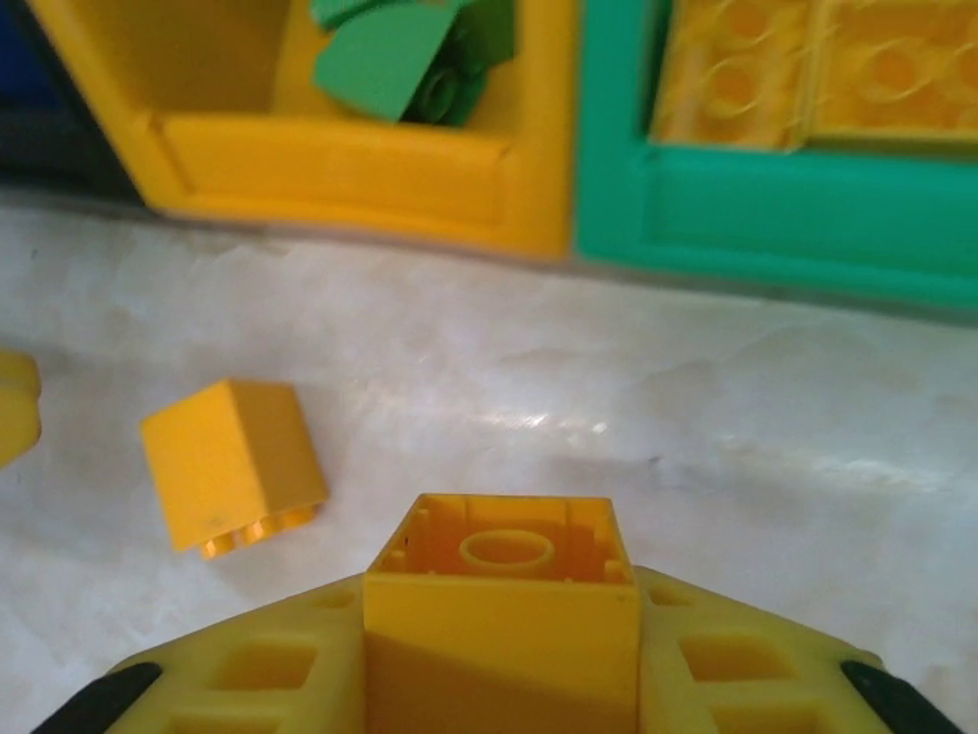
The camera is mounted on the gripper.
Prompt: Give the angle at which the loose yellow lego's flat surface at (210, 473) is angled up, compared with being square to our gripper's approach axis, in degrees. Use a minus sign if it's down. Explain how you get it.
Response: Normal (right, down, forward): (-0.27, -0.09, -0.96)
Fingers: (0.00, -0.43, 0.91)
Result: 31

